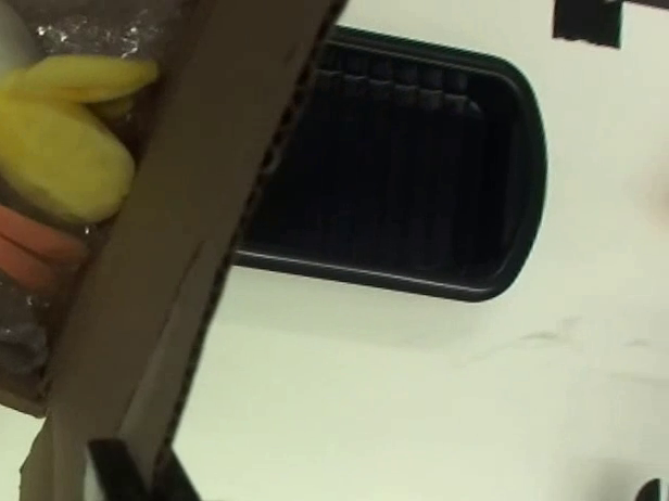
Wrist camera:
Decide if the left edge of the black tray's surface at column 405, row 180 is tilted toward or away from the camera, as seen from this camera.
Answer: toward
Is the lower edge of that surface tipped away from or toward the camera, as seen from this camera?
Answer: toward
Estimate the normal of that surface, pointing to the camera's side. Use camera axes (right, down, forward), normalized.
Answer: (0.50, -0.19, -0.85)
